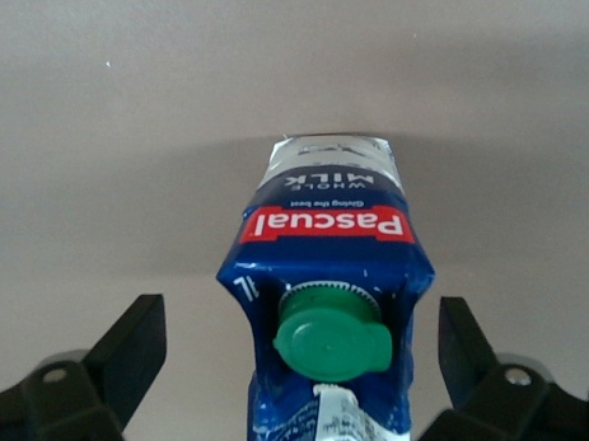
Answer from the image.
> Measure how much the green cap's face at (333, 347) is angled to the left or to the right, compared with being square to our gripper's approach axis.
left by 3 degrees
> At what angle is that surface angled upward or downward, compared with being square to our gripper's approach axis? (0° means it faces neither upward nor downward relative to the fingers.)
down by 13 degrees
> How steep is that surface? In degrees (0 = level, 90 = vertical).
6 degrees
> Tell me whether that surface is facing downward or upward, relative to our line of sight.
down
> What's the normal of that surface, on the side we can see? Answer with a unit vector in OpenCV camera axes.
(-0.11, 0.46, -0.88)
